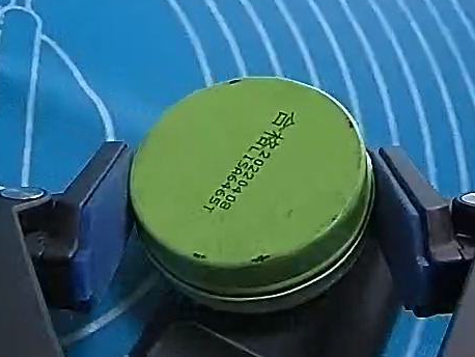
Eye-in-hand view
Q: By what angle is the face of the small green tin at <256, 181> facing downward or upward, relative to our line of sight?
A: 30 deg up
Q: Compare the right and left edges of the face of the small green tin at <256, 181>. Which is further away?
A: left
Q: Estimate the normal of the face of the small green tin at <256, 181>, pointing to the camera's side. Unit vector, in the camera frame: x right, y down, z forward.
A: [-0.14, -0.50, -0.85]
